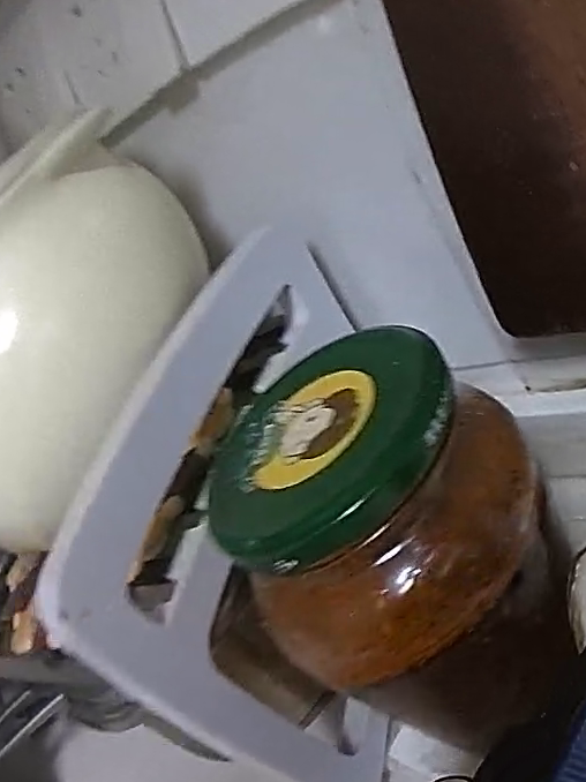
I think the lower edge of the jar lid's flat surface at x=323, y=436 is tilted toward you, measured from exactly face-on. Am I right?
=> yep
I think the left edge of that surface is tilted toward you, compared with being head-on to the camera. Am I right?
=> nope
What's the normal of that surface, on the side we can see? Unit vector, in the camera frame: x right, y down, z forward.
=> (-0.55, -0.70, -0.46)
